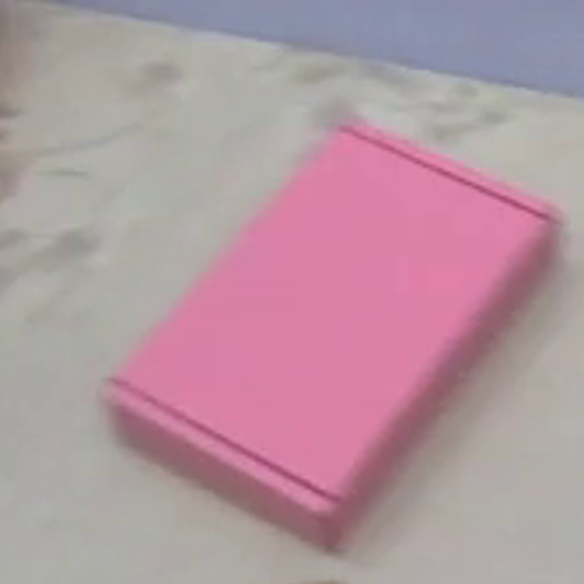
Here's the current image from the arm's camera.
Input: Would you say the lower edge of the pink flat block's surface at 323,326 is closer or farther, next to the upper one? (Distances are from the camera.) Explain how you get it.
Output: Normal (right, down, forward): (-0.15, -0.66, -0.74)
Result: Closer
